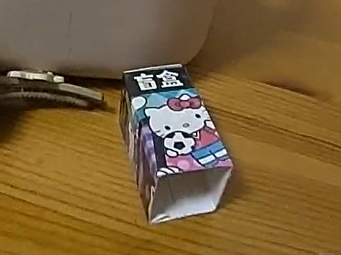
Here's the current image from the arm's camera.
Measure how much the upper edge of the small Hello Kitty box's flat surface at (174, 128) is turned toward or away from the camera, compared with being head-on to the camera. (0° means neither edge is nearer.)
Away from the camera by 46 degrees.
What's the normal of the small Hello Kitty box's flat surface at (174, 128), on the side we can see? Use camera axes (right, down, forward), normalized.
(0.07, -0.72, -0.69)
